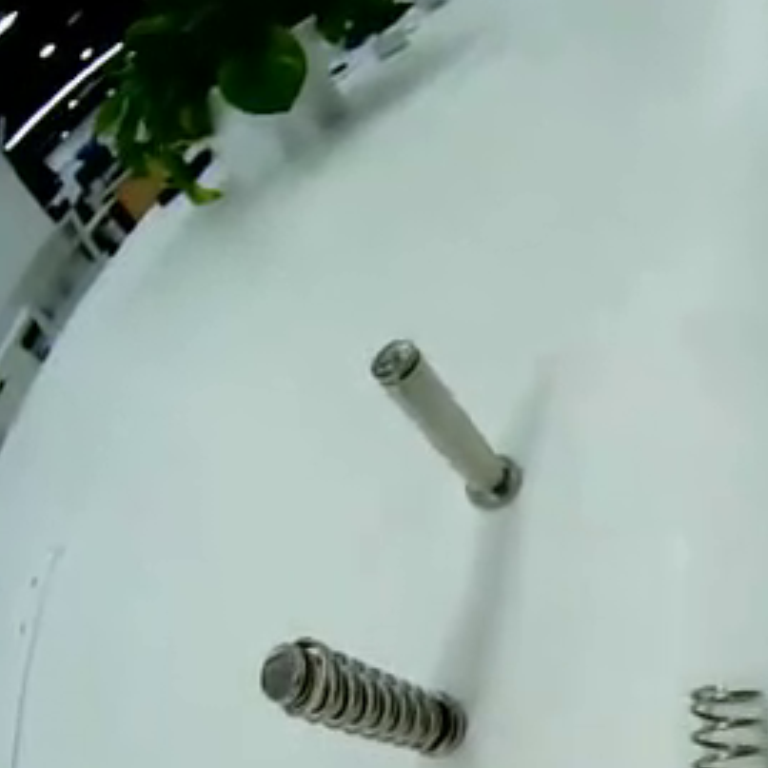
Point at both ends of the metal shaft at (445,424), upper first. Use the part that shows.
(384,347) and (509,501)
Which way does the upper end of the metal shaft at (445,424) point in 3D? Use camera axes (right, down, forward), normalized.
[-0.54, -0.61, -0.59]
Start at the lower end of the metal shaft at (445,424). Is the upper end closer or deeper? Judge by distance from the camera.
Closer.
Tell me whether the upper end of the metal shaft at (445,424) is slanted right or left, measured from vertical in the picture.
Left.
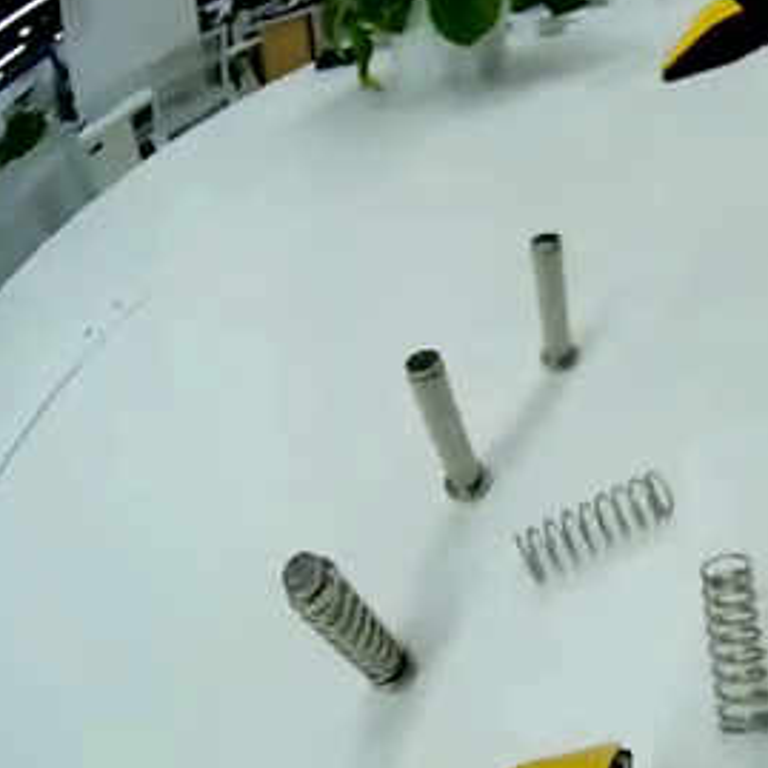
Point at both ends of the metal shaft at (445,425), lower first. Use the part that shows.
(474,498) and (418,352)
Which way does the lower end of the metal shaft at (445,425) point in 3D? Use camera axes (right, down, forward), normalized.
[0.33, 0.72, 0.61]
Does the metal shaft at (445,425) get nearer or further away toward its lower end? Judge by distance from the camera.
Further away.
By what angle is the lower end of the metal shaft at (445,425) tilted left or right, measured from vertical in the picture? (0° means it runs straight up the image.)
Right by 21 degrees.
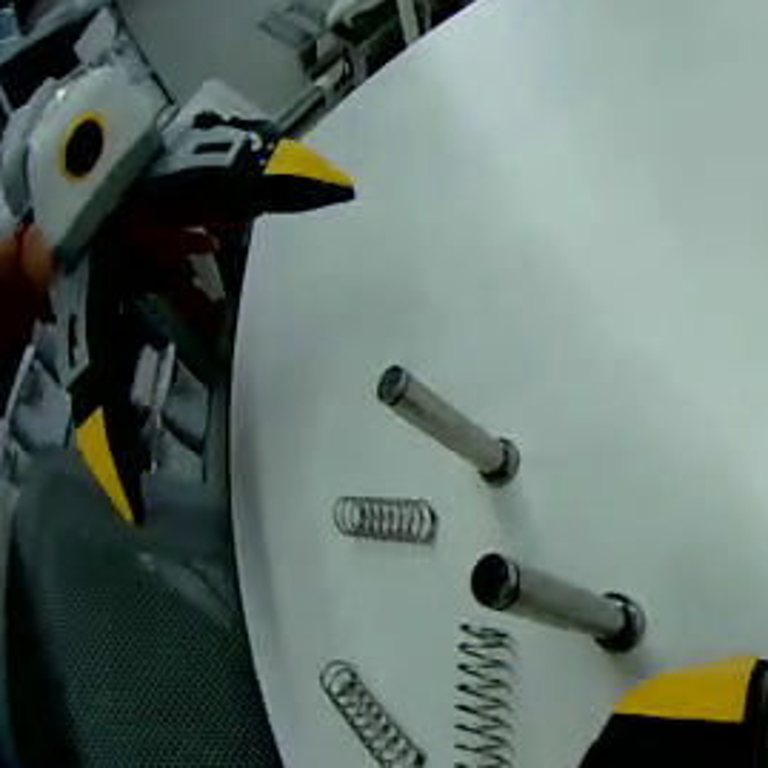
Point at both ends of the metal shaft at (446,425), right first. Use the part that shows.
(515,472) and (380,376)
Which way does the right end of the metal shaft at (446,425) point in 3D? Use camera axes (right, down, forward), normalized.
[0.69, 0.47, 0.56]
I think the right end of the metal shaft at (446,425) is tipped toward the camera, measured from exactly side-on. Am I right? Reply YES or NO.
NO
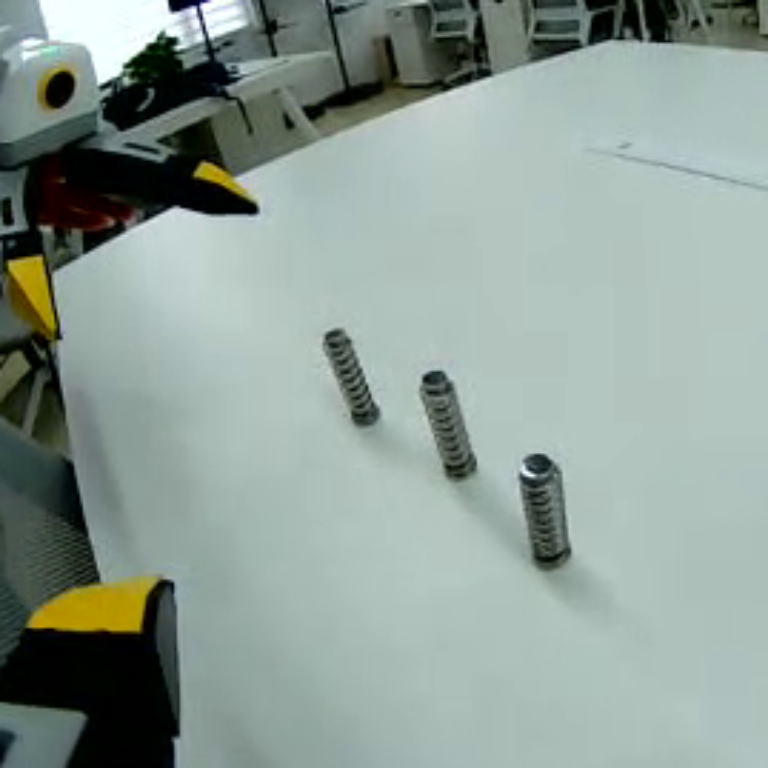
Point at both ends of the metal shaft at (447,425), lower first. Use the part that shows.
(464,477) and (430,372)
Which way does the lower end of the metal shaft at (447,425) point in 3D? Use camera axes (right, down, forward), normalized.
[0.29, 0.76, 0.59]
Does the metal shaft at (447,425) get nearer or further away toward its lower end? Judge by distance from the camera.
Further away.
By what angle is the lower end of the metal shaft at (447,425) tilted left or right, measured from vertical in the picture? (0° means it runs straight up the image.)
Right by 18 degrees.
